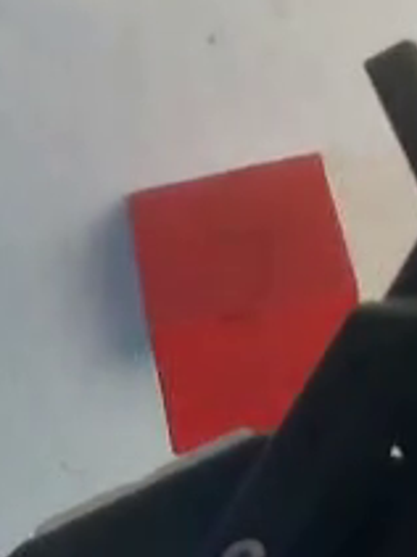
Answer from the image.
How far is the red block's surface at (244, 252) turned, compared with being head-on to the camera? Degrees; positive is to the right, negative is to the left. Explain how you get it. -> Normal (right, down, forward): [-0.12, -0.69, -0.72]
Result: -9
